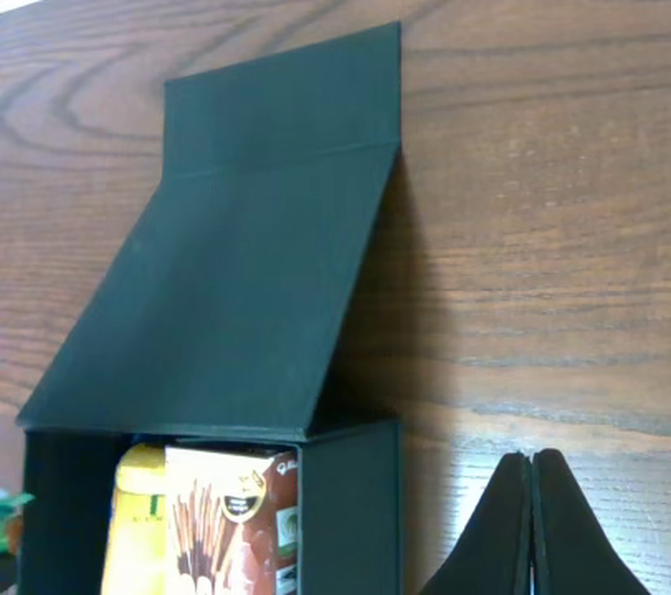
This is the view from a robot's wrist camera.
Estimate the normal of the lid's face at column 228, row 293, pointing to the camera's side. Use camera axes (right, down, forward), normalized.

x=-0.55, y=-0.50, z=-0.66

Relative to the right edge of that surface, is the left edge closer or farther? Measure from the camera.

farther

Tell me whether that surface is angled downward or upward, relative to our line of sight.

up

